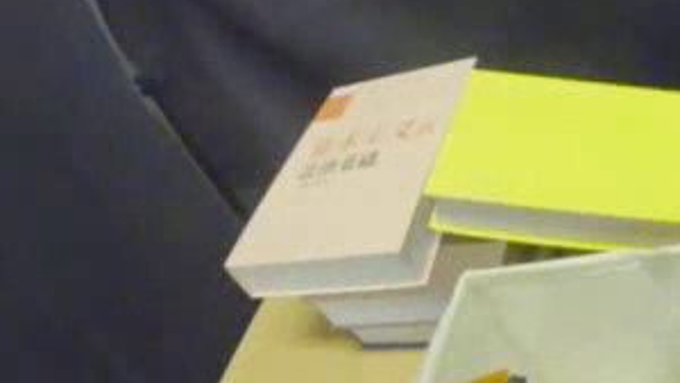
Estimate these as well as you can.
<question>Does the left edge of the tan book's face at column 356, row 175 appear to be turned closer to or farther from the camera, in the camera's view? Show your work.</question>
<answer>Normal (right, down, forward): x=-0.48, y=-0.70, z=-0.52
Result: farther</answer>
